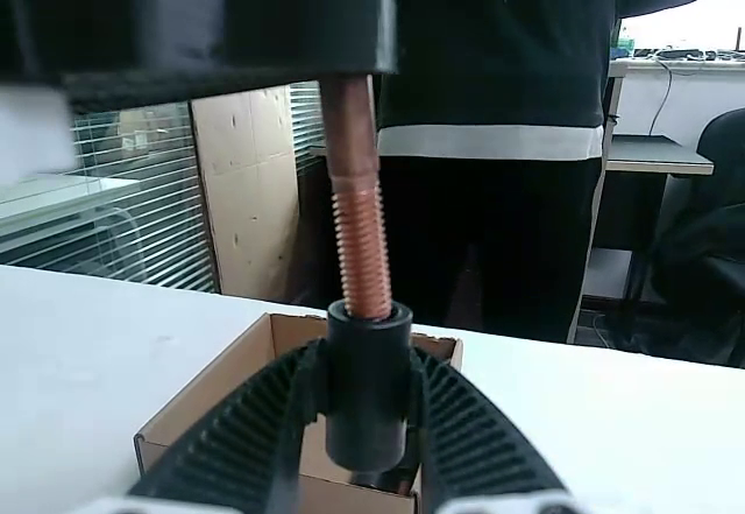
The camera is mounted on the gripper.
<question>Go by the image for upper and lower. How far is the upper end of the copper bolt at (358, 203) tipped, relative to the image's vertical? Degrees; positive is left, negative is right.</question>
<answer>5</answer>
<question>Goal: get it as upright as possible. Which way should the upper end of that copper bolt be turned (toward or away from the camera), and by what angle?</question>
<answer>0 deg.</answer>
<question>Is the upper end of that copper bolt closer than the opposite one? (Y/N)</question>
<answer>Y</answer>
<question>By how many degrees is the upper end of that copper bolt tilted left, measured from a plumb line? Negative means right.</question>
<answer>5</answer>
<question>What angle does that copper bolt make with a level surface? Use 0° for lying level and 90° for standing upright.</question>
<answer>85 deg.</answer>
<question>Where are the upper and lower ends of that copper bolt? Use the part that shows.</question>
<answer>(346, 76) and (369, 320)</answer>
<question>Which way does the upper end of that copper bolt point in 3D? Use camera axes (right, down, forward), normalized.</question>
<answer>[-0.08, -0.94, -0.34]</answer>
